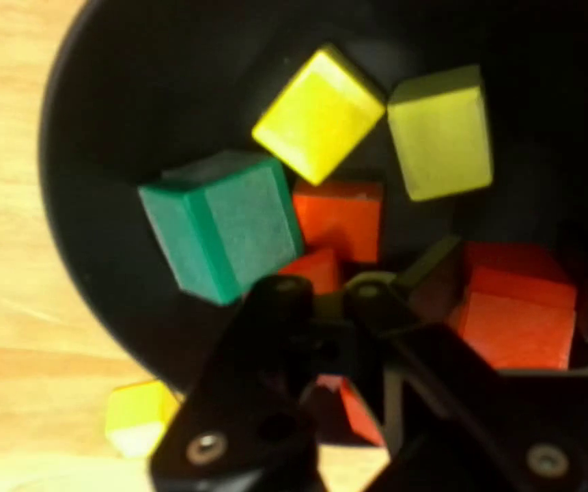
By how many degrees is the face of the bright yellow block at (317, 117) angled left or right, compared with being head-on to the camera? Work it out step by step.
Normal (right, down, forward): [-0.13, 0.45, -0.88]
Result: 5° left
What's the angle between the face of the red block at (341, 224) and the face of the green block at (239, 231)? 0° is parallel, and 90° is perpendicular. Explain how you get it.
Normal (right, down, forward): [-0.16, 0.48, -0.86]
Other normal: [0.69, 0.16, -0.71]
Result: 55°
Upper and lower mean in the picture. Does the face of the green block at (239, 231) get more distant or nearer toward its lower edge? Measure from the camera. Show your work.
Normal (right, down, forward): [0.69, 0.16, -0.71]
Result: More distant
